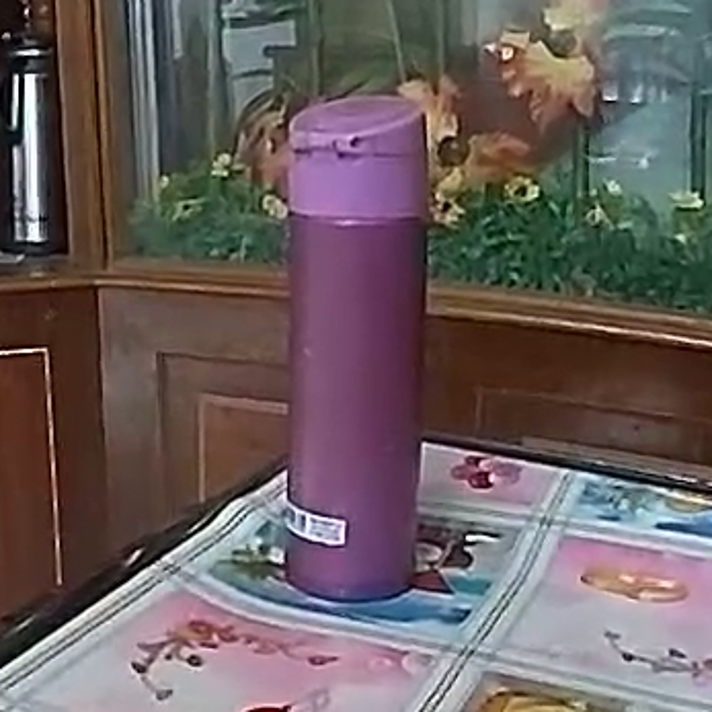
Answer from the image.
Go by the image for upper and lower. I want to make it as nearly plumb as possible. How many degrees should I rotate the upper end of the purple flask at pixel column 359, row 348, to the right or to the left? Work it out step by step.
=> Ends: upper column 362, row 95; lower column 346, row 601
Axis, lower to upper (right, down, forward): [0.04, -0.98, -0.21]
Up: [0.07, -0.97, -0.21]
Result: turn it 1° to the right
